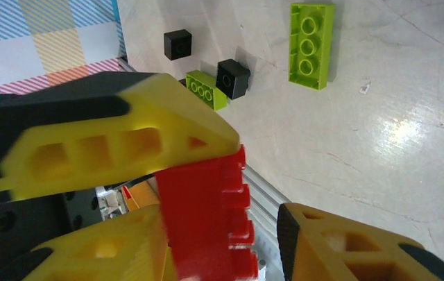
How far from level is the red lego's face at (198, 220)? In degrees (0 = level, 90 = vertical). 50°
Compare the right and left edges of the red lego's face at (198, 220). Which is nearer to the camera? The right edge
